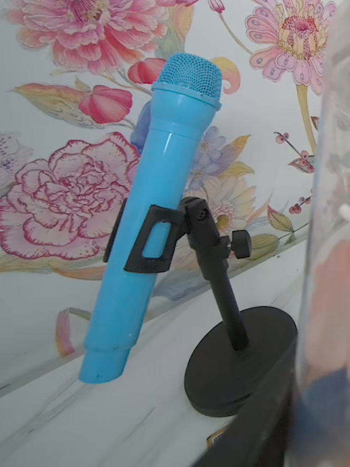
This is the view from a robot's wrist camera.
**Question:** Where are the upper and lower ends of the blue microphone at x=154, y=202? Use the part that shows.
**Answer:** x=200, y=57 and x=96, y=383

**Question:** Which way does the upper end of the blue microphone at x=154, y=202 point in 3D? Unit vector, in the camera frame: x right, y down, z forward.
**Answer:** x=0.21, y=-0.97, z=-0.15

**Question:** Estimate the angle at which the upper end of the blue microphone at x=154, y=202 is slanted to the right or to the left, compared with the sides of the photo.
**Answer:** right by 18°

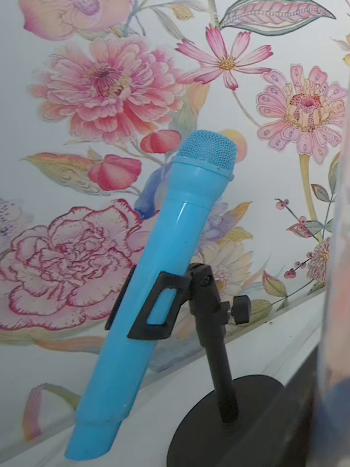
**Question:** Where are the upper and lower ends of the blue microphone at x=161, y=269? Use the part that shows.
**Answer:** x=217, y=134 and x=81, y=460

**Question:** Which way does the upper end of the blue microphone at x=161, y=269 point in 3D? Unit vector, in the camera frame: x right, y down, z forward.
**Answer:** x=0.30, y=-0.95, z=0.00

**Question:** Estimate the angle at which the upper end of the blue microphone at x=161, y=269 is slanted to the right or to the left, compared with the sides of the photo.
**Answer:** right by 23°

